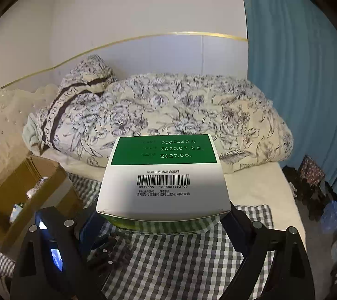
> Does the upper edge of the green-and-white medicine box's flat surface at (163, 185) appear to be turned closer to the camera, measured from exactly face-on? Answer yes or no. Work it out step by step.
Normal (right, down, forward): [-0.01, -0.68, -0.74]
Result: No
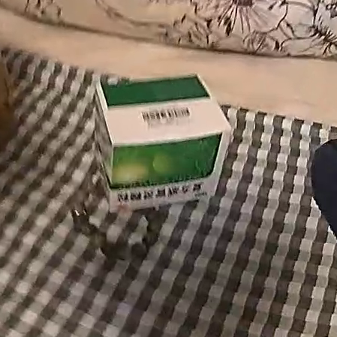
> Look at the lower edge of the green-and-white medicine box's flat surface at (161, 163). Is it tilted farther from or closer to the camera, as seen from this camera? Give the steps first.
Normal (right, down, forward): [0.27, 0.68, -0.68]
Result: Farther from the camera
